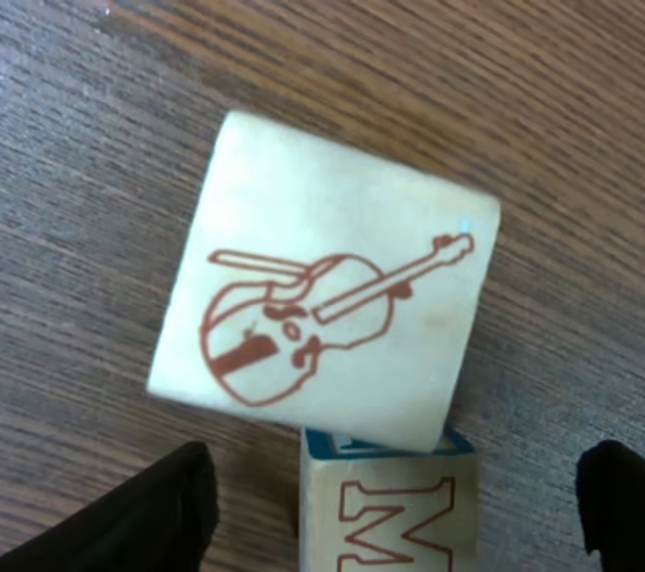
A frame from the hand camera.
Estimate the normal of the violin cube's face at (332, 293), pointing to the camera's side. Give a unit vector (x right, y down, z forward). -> (0.06, 0.02, -1.00)
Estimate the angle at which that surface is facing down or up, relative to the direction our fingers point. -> 25° up.
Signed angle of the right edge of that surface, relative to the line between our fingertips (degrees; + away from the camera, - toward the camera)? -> 12
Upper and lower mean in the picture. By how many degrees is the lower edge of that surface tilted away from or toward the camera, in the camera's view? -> 2° away.
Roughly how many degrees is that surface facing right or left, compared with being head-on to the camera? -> 4° right.
